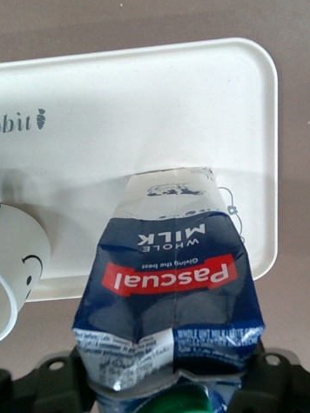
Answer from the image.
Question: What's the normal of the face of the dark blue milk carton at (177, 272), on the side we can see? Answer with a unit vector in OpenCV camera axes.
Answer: [-0.14, -0.91, -0.39]

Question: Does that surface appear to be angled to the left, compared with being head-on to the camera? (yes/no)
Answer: Yes.

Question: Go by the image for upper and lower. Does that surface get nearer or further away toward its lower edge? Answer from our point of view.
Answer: Nearer.

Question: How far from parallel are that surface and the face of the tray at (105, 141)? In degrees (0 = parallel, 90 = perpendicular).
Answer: 89°.

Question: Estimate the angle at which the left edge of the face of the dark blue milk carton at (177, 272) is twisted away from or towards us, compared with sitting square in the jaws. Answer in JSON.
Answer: {"direction": "away", "degrees": 5}

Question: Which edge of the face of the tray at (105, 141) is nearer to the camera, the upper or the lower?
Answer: The upper edge.

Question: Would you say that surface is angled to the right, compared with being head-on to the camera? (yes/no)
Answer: No.

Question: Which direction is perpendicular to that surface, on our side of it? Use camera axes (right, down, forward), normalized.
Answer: [-0.09, 0.39, -0.92]

